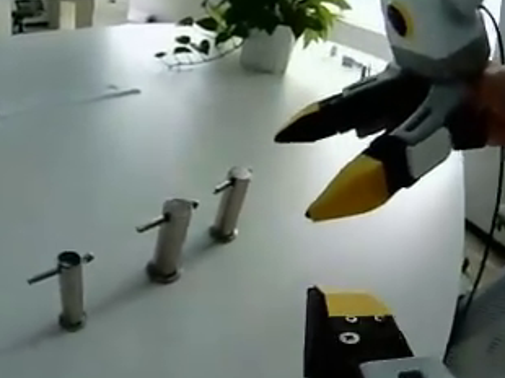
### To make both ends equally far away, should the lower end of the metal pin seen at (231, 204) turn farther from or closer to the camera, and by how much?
turn it 35° closer to the camera

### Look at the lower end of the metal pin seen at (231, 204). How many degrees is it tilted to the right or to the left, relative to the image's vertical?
15° left

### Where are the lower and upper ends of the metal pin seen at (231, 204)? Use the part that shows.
(220, 241) and (240, 167)

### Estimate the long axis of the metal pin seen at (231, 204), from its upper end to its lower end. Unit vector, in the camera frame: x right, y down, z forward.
(-0.23, 0.83, 0.51)

